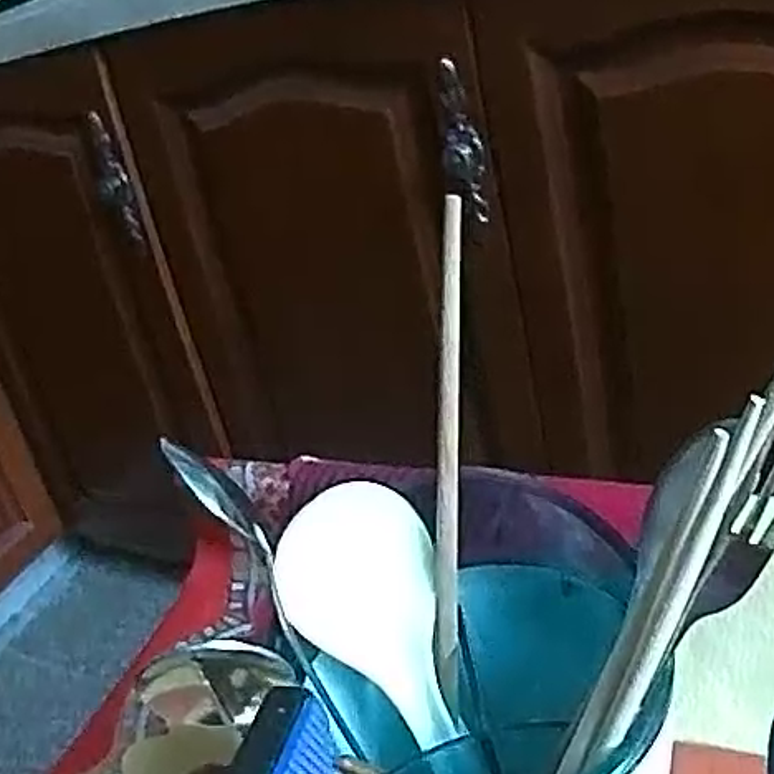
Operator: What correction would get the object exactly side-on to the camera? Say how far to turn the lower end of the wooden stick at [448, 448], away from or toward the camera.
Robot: Turn it toward the camera by 4 degrees
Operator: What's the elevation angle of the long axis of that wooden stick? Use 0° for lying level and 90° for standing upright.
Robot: 58 degrees
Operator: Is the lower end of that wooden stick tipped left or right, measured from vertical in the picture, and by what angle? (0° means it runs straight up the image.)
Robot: Left by 1 degree
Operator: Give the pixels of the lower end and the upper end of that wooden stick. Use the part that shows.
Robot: [445, 703] and [455, 194]
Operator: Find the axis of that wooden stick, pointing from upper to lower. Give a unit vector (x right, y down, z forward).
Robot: x=-0.02, y=1.00, z=0.00
